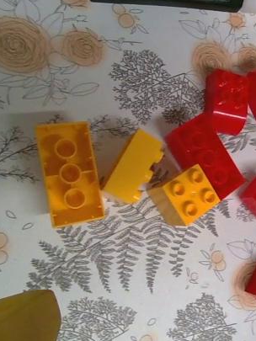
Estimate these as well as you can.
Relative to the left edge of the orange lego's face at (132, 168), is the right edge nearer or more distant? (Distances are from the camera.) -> More distant
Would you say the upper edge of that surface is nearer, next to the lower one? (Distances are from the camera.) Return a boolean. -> False
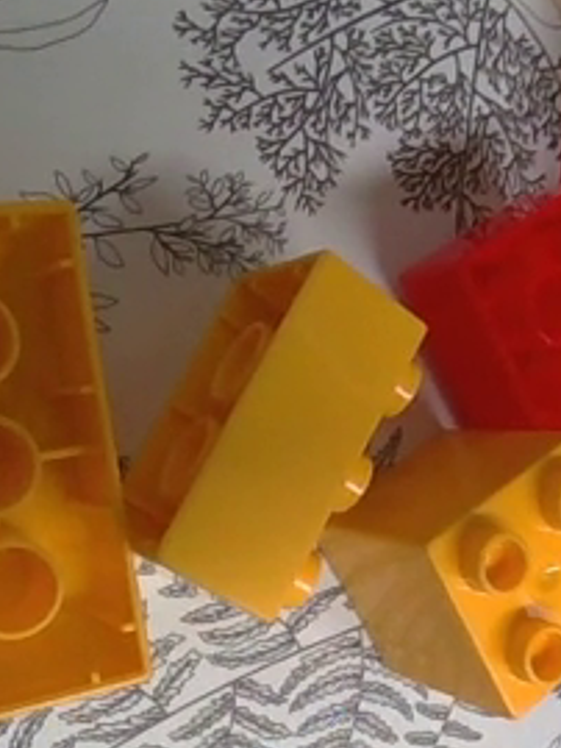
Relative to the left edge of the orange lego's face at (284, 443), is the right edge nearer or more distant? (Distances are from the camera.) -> More distant
